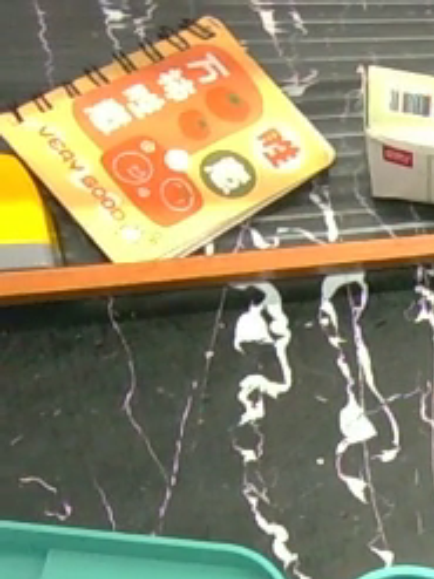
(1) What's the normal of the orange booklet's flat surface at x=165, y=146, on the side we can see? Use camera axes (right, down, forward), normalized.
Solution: x=-0.07, y=-0.42, z=-0.91
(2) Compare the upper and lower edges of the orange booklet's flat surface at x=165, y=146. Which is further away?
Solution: The upper edge
